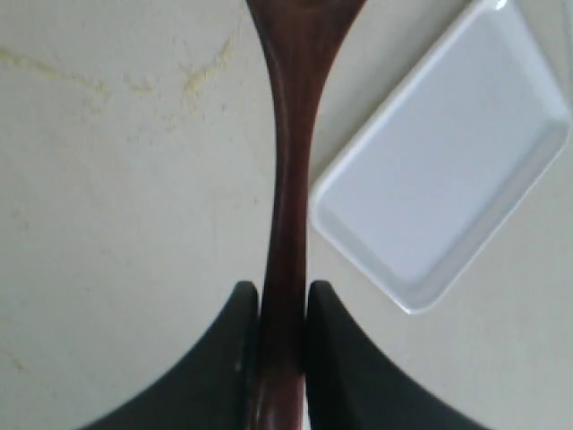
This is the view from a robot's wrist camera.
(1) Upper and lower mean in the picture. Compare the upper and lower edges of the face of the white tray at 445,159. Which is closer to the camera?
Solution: upper
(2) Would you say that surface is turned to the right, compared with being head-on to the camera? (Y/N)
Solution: Y
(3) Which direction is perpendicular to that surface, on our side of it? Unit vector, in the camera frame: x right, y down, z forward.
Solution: x=0.44, y=0.29, z=-0.85
